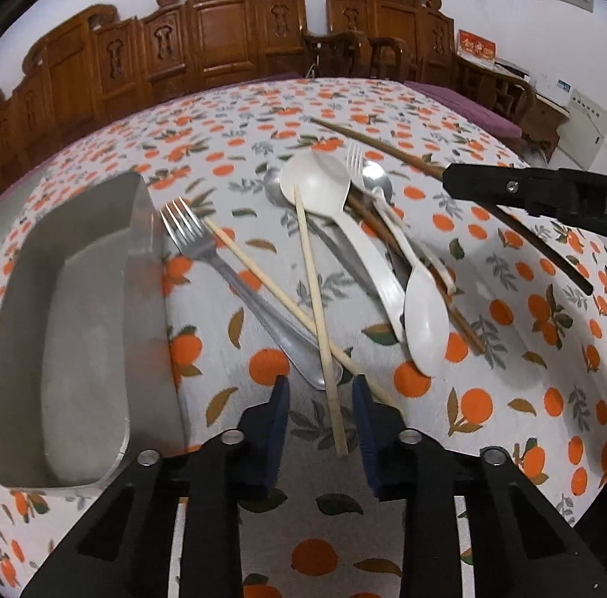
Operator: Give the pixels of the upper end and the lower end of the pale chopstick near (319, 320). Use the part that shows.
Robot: (295, 185) and (343, 455)
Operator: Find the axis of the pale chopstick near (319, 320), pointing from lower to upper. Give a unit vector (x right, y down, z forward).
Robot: (-0.13, -0.84, 0.53)
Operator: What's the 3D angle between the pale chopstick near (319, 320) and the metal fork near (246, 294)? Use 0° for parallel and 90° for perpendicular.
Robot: 35 degrees
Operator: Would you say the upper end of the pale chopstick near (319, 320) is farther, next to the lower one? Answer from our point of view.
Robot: Yes
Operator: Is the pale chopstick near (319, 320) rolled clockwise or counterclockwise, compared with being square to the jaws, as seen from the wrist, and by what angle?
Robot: 13 degrees CCW
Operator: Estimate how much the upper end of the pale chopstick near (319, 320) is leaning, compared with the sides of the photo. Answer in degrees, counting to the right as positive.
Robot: -10
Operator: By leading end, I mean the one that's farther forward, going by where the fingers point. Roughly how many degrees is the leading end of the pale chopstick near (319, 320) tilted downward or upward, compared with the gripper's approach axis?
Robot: 46 degrees up
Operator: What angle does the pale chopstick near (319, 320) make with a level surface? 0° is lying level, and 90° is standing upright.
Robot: 2 degrees
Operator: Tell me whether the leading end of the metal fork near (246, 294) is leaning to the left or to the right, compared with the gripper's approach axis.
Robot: Left
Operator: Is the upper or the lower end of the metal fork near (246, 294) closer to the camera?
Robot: Lower
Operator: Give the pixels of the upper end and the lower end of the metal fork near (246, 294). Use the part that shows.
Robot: (165, 205) and (332, 380)
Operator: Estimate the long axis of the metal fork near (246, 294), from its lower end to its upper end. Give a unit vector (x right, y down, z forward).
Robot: (-0.68, -0.61, 0.41)
